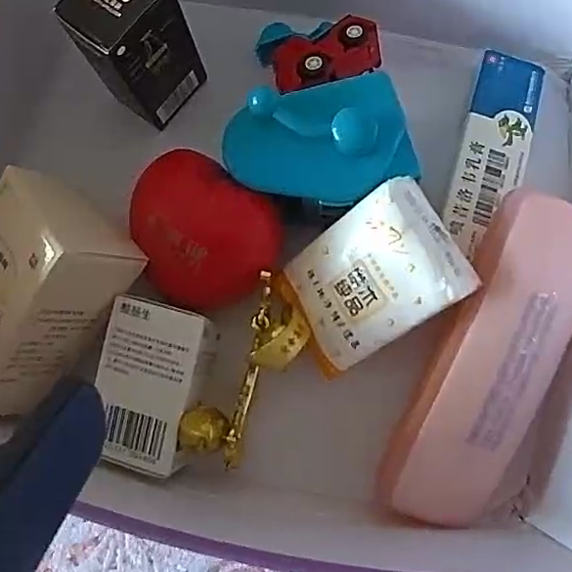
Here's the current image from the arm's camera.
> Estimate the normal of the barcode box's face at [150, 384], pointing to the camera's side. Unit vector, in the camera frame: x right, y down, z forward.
(-0.04, -0.14, -0.99)
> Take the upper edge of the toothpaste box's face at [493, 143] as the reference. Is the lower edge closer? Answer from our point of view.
yep
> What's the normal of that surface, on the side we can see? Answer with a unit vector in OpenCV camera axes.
(-0.07, -0.15, -0.99)
